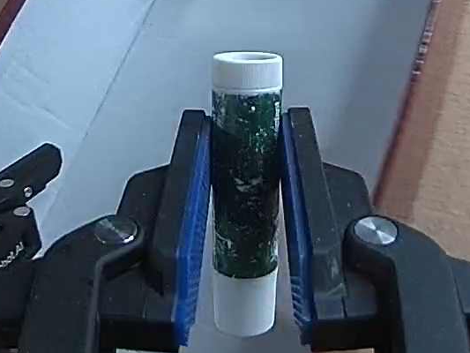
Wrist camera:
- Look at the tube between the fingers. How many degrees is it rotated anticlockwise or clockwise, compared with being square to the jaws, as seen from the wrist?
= 0 degrees
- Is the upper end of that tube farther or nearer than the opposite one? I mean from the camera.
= Nearer
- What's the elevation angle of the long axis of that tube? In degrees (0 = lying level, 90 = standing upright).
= 36 degrees
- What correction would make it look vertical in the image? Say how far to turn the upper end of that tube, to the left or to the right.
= Turn it 1 degree left
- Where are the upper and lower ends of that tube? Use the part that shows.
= 247,51 and 244,337
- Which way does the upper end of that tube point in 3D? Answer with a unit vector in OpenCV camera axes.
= [0.01, -0.92, -0.39]
